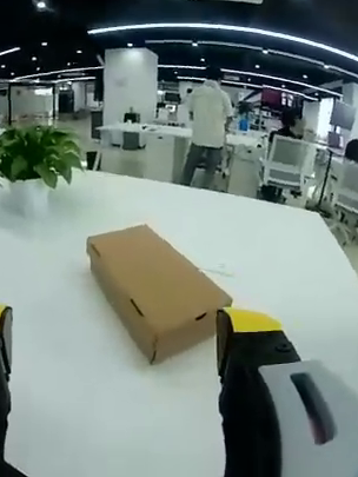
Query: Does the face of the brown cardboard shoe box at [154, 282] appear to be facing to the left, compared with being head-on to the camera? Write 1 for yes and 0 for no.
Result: 0
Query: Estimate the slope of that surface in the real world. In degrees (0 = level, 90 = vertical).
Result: 1°
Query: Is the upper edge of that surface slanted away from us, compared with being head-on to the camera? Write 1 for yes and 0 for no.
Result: 1
